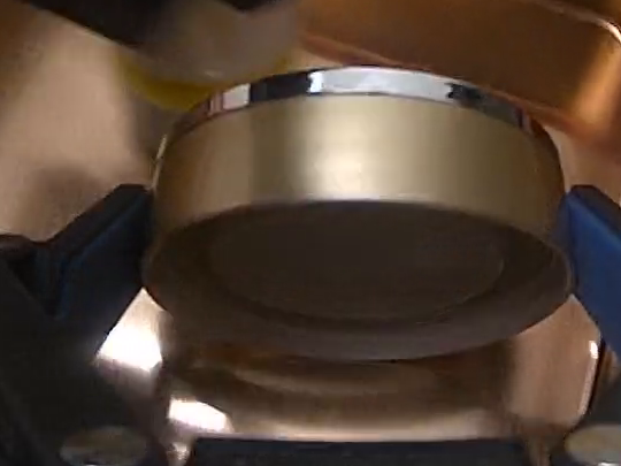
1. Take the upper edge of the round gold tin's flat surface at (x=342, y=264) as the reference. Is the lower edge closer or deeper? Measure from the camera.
deeper
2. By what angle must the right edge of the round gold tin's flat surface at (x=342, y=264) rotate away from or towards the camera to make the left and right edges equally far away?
turn it 1° away from the camera
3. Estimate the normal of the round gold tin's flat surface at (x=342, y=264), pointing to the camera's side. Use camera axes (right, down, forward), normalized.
[-0.03, 0.85, -0.52]
